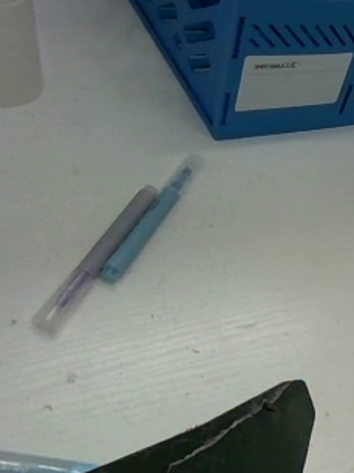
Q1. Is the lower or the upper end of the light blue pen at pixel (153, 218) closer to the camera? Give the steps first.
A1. Ends: lower (105, 281); upper (199, 157)
Axis, upper to lower (right, down, forward): x=-0.44, y=0.67, z=-0.60
Result: lower

